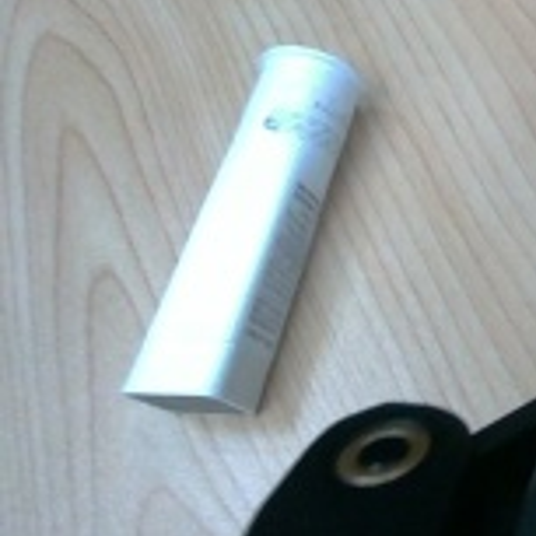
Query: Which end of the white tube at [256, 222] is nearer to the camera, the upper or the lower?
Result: Lower
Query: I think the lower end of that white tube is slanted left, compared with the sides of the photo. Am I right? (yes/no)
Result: Yes
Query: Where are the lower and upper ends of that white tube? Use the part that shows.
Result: [184, 410] and [321, 54]
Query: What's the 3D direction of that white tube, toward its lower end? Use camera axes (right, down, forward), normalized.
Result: x=-0.26, y=0.93, z=-0.27
